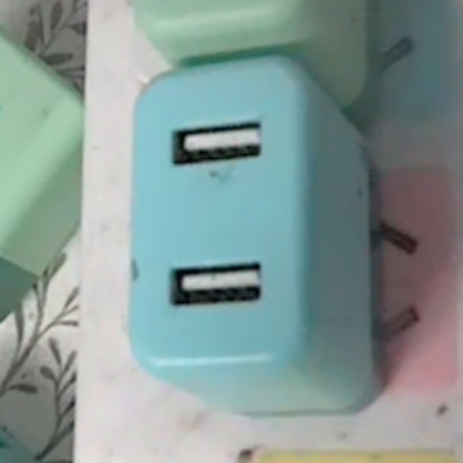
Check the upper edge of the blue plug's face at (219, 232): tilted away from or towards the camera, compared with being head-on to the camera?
Away.
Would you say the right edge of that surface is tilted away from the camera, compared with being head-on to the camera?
No.
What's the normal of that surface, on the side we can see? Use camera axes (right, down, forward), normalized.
x=-0.31, y=-0.22, z=-0.92
